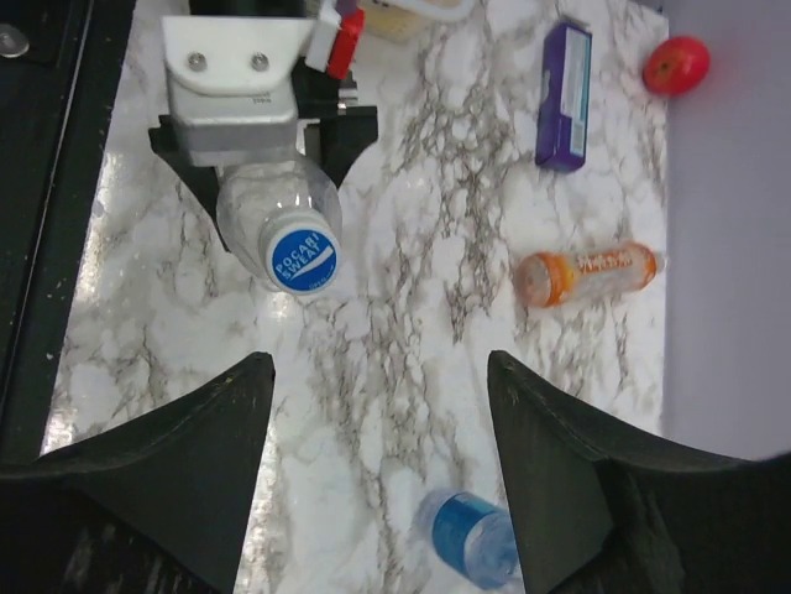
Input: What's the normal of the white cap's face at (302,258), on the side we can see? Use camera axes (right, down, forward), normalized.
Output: [0.31, 0.37, -0.88]
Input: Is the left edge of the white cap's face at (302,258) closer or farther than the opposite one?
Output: Closer
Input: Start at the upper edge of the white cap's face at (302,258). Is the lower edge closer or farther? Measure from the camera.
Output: Farther
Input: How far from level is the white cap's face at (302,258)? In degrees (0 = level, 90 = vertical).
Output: 28°
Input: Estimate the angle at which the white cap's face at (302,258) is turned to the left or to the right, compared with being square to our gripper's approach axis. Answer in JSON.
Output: {"direction": "right", "degrees": 20}
